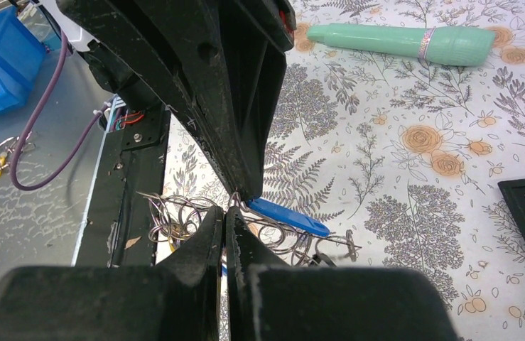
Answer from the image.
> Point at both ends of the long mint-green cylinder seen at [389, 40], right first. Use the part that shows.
[490, 49] and [307, 33]
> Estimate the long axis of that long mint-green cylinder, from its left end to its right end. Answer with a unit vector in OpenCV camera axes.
(0.79, 0.34, -0.51)
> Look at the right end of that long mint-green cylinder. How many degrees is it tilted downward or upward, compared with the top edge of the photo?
5° down
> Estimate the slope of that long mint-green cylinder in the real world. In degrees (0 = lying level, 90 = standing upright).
5°
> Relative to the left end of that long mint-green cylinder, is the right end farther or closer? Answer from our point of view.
closer
